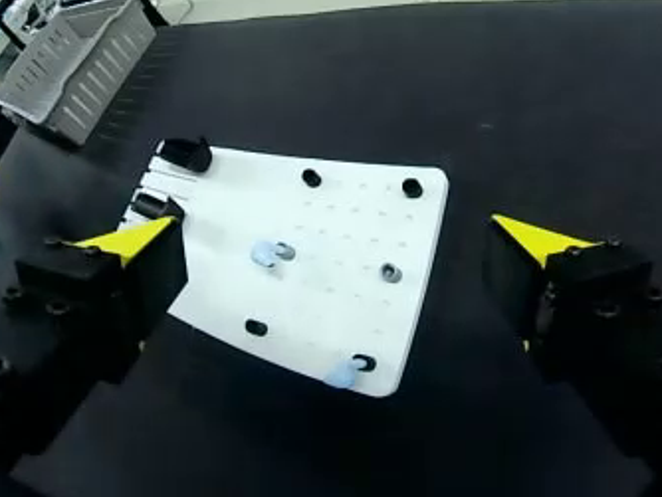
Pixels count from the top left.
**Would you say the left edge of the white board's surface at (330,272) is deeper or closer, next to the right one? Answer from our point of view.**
deeper

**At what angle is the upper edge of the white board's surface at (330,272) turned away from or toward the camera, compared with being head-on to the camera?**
17° away

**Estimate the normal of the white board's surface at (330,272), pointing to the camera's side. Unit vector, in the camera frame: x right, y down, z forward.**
(-0.39, -0.32, -0.86)

